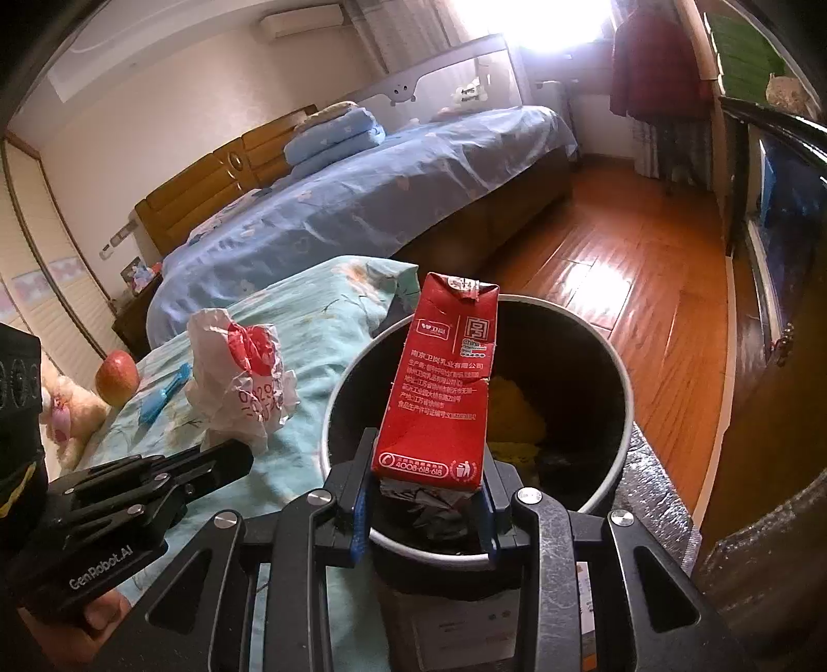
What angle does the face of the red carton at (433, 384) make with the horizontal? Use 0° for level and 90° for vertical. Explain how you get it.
Normal (right, down, forward): x=0.06, y=-0.59, z=-0.80
Up: x=-0.31, y=-0.71, z=-0.63
Result: 24 degrees.
